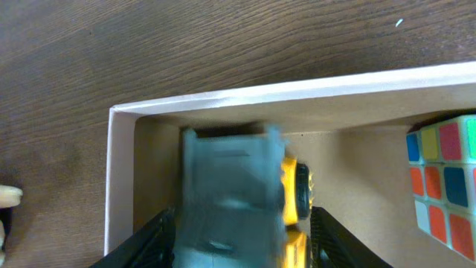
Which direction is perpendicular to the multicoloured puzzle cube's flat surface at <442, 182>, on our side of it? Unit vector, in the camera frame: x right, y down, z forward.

(-0.95, 0.07, 0.29)

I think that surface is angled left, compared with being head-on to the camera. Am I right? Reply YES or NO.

YES

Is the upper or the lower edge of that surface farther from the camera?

The lower edge

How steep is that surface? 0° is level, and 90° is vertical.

89°

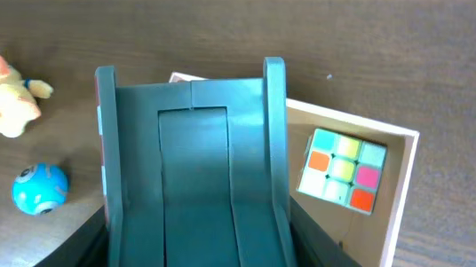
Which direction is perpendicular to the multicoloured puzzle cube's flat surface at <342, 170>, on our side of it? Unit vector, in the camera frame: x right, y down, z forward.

(-0.13, -0.16, -0.98)

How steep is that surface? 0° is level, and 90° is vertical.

1°

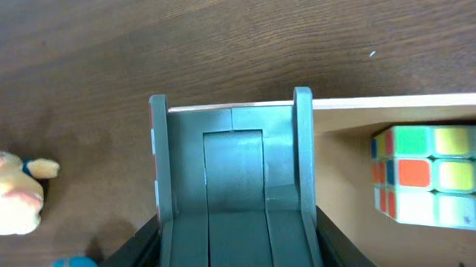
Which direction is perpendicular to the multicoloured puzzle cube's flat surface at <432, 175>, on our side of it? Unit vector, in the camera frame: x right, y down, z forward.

(-0.28, -0.11, -0.95)

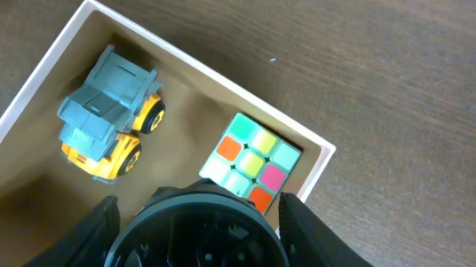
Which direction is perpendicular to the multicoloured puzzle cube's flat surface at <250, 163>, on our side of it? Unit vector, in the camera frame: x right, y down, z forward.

(0.09, -0.04, -1.00)

